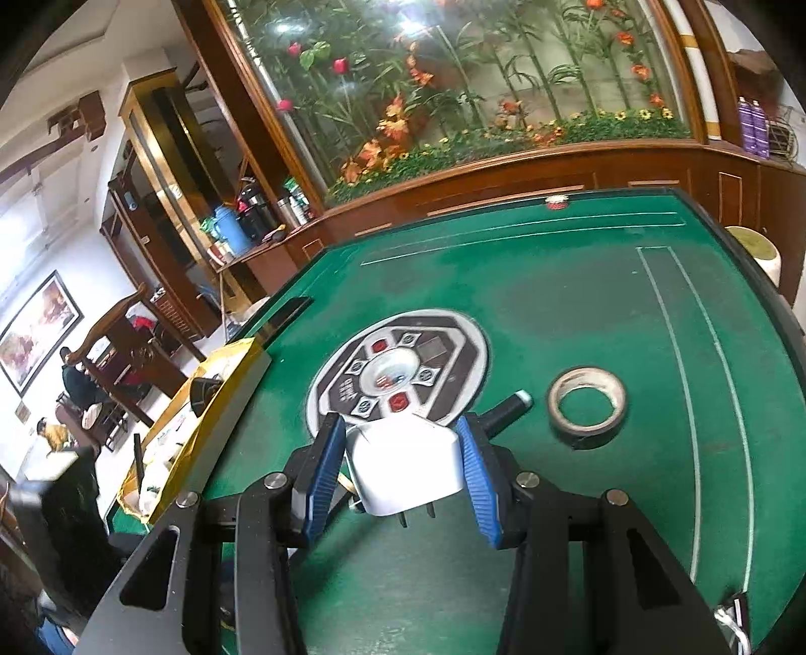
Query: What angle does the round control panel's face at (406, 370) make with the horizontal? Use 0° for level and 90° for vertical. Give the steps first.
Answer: Normal (right, down, forward): x=-0.39, y=-0.75, z=-0.53
Up: x=-0.38, y=-0.75, z=-0.54
Result: 1 deg
